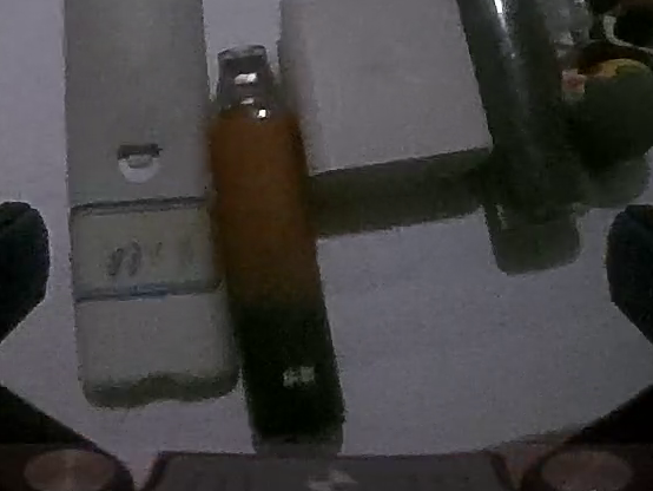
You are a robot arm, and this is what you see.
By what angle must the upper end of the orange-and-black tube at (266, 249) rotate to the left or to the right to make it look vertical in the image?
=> Turn it right by 9 degrees
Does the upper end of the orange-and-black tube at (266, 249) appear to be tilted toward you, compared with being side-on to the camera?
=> No
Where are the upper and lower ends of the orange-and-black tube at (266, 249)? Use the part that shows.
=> (238, 49) and (298, 447)
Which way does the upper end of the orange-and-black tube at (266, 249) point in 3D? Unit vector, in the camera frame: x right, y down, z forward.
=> x=-0.16, y=-0.97, z=0.20
